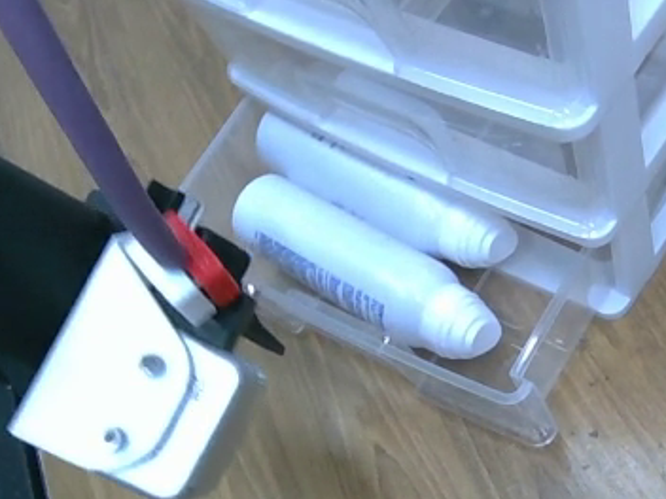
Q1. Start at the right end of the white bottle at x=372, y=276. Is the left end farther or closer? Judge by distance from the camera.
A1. Farther.

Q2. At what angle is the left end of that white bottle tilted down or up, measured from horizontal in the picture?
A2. Up by 30 degrees.

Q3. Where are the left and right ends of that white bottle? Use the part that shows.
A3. x=238, y=199 and x=494, y=347

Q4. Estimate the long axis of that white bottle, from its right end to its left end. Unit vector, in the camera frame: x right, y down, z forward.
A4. [-0.70, -0.39, 0.60]

